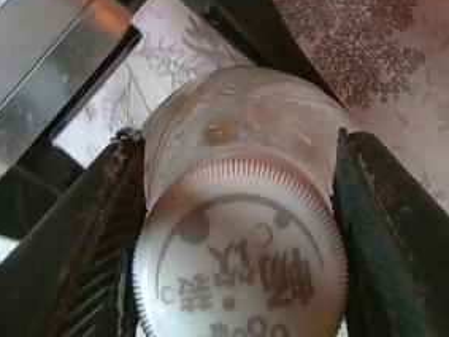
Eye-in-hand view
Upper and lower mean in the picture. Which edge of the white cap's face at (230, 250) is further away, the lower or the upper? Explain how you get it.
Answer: Normal (right, down, forward): (-0.04, 0.10, -0.99)
Result: The lower edge.
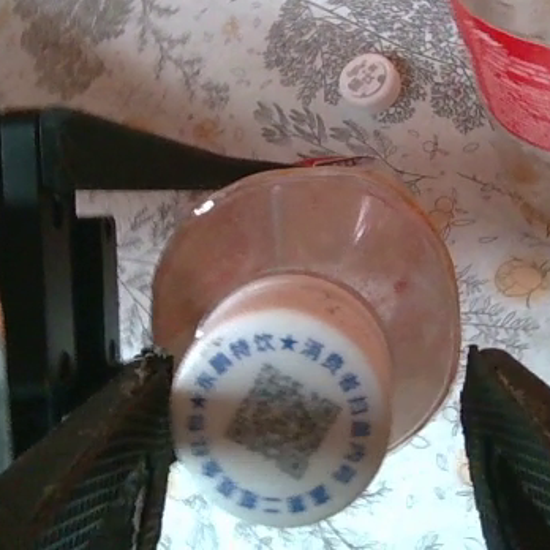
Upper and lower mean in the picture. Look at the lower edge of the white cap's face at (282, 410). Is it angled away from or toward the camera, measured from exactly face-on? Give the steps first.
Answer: Normal (right, down, forward): (-0.17, 0.30, -0.94)
Result: Away from the camera.
